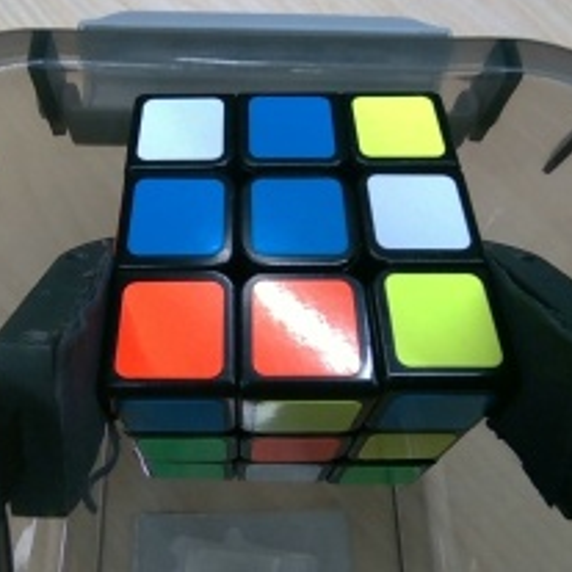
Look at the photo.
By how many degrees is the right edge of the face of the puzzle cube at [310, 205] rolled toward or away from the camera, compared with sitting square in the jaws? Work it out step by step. Normal (right, down, forward): x=0.06, y=-0.43, z=-0.90
Line between the fingertips: x=1.00, y=0.00, z=0.08
Result: 1° toward the camera
